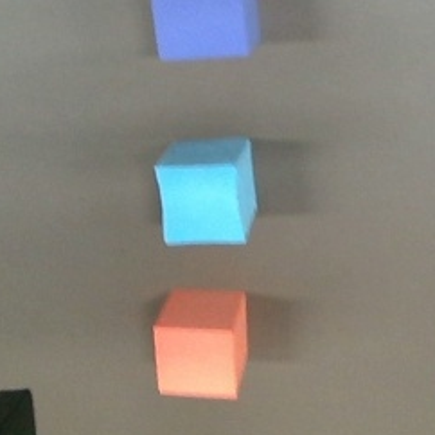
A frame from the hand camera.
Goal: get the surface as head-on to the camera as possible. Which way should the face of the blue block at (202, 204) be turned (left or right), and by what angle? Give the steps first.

Normal (right, down, forward): [-0.23, 0.43, -0.88]
Result: turn it right by 16°

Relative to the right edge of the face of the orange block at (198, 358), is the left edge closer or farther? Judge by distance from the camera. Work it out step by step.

Normal (right, down, forward): [-0.20, 0.38, -0.90]
Result: farther

